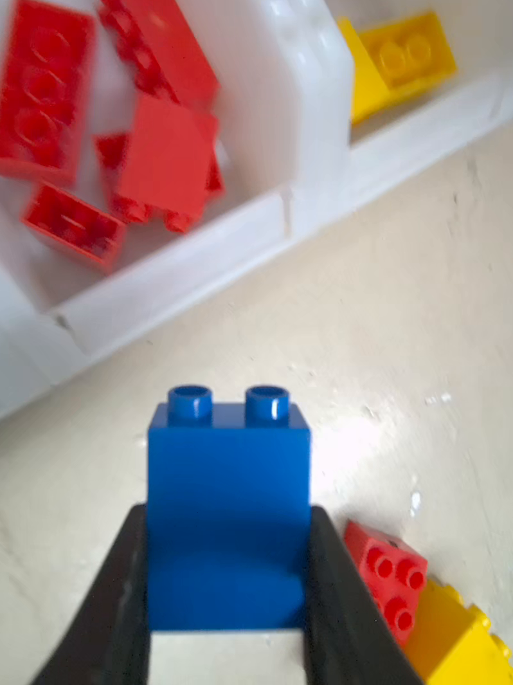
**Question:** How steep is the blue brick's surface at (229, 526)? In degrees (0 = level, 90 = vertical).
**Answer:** 13°.

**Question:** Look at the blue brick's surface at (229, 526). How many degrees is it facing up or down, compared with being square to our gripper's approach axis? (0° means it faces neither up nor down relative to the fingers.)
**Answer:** 25° up.

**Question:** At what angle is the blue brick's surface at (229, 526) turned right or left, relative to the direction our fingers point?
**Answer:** 1° right.

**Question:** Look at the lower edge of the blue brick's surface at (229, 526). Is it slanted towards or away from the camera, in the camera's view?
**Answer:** Away from the camera.

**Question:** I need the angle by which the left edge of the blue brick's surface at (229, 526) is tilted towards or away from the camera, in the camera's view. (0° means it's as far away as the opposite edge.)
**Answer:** 1° towards the camera.

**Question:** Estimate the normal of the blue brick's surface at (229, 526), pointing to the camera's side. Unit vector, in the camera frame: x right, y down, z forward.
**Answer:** x=0.08, y=0.15, z=-0.99

